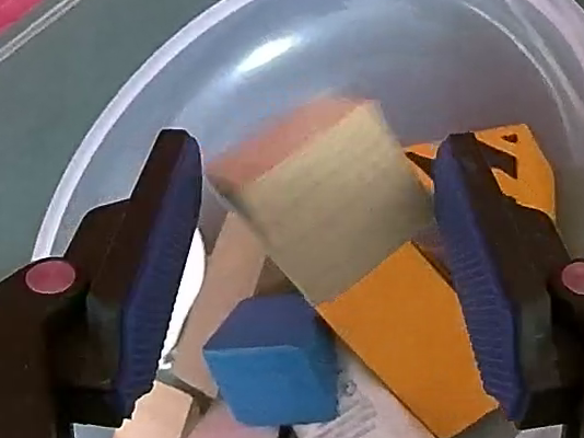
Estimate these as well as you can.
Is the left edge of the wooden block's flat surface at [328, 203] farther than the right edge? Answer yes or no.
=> no
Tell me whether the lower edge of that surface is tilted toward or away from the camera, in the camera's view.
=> away from the camera
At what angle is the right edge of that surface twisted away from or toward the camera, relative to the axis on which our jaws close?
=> 20° away from the camera
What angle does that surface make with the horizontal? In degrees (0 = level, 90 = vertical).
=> 71°
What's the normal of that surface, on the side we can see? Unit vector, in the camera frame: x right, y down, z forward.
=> x=0.31, y=0.35, z=-0.88
